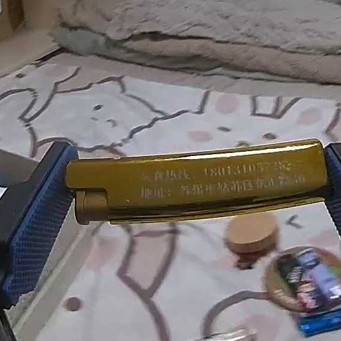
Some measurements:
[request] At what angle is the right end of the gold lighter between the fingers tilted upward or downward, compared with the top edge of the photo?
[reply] 5 degrees up.
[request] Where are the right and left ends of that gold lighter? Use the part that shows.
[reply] column 326, row 169 and column 66, row 192
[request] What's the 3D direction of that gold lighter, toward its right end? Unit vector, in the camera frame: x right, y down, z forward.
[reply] [1.00, -0.08, -0.02]
